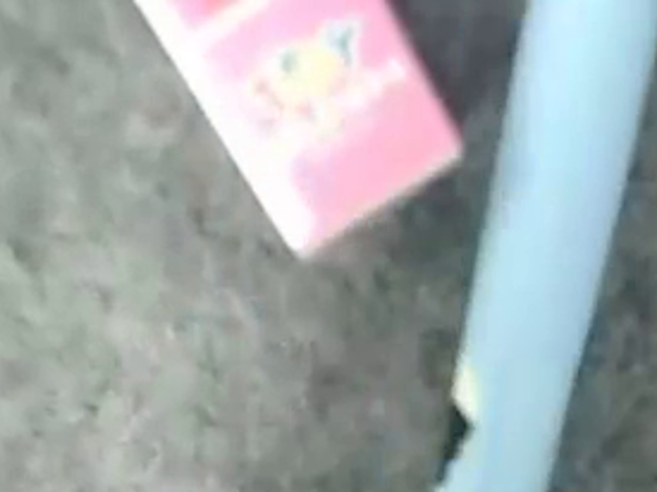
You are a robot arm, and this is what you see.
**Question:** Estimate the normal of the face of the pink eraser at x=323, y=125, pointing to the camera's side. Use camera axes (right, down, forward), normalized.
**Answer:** x=0.03, y=0.17, z=-0.99

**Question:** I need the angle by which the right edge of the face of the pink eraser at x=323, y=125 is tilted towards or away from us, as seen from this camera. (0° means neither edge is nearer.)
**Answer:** Away by 2°

